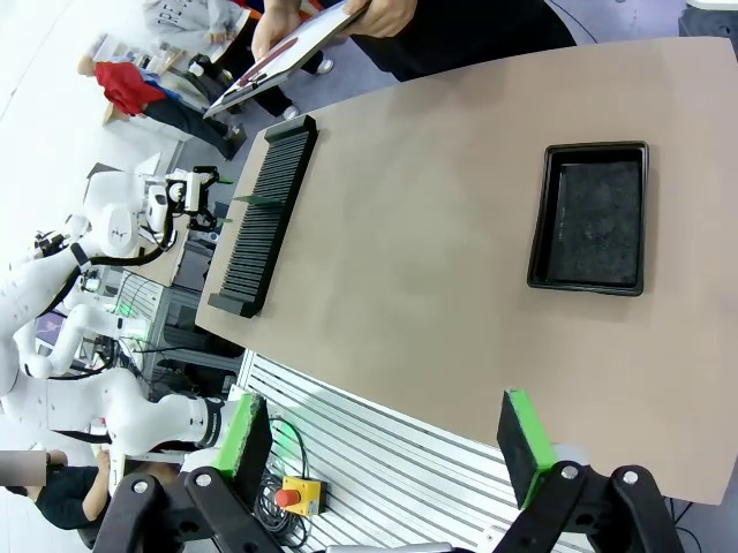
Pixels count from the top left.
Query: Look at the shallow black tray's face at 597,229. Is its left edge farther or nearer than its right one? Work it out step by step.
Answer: Normal (right, down, forward): [-0.66, -0.29, -0.69]
Result: farther
